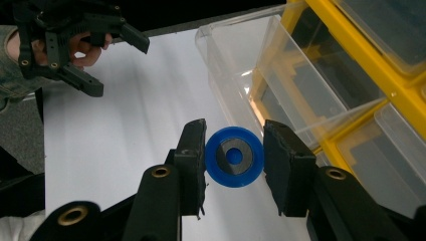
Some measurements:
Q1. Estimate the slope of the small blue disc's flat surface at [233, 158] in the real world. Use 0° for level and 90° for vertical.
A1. 20 deg

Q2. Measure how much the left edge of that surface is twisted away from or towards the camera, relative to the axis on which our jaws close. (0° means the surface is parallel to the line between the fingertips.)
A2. 3 deg away from the camera

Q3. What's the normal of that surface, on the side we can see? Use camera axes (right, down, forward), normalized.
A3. x=-0.05, y=-0.15, z=-0.99

